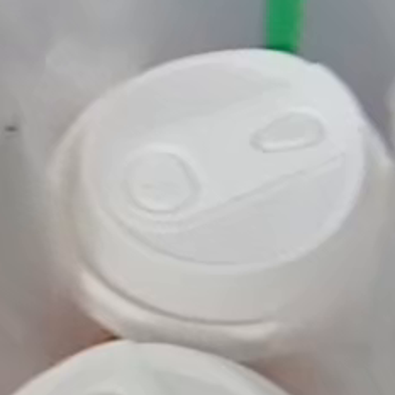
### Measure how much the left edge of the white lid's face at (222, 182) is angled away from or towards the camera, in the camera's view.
1 degree towards

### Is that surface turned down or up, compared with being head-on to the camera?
up

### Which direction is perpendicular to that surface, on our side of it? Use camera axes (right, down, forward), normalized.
x=0.00, y=-0.51, z=-0.86

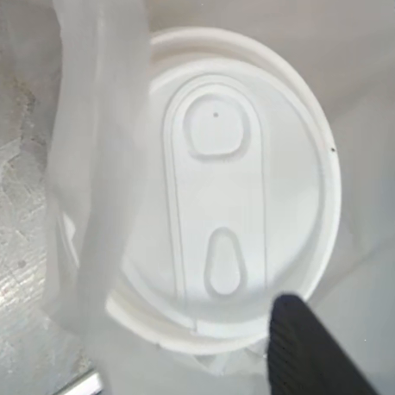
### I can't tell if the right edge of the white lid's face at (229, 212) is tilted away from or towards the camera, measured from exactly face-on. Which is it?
away

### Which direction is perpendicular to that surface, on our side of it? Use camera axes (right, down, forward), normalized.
x=0.30, y=0.17, z=-0.94

